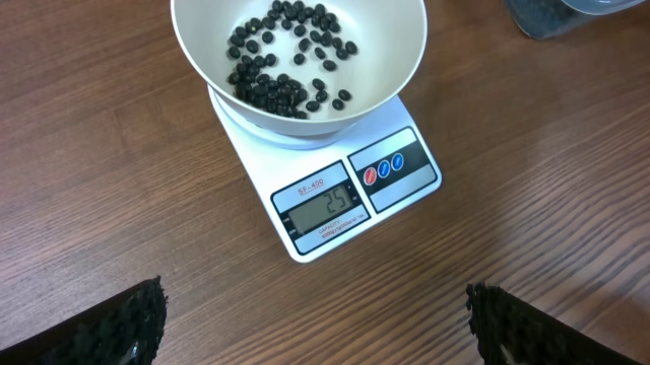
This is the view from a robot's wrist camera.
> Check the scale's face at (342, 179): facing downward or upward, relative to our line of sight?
up
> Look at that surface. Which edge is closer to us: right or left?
left
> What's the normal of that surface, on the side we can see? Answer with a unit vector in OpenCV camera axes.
x=0.19, y=-0.14, z=-0.97
